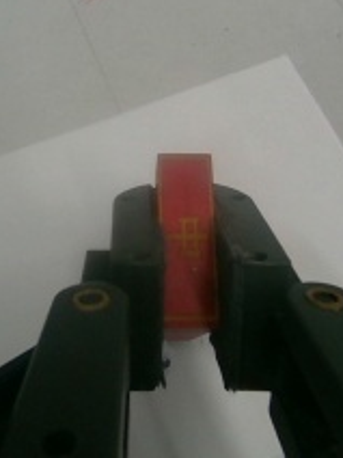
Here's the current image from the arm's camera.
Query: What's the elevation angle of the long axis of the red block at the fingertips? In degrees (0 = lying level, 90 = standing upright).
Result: 2 degrees.
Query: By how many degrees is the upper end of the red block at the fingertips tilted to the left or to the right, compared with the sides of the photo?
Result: 3 degrees left.
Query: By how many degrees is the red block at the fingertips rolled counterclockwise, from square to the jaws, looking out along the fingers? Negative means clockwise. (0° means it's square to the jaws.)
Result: 1
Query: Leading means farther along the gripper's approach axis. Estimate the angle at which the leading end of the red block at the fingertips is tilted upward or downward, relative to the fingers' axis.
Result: 50 degrees up.
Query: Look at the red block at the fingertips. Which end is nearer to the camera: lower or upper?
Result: Lower.
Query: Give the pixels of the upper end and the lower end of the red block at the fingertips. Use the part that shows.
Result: (183,153) and (193,340)
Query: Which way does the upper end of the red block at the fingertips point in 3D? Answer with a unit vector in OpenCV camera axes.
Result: x=-0.04, y=-0.95, z=0.32
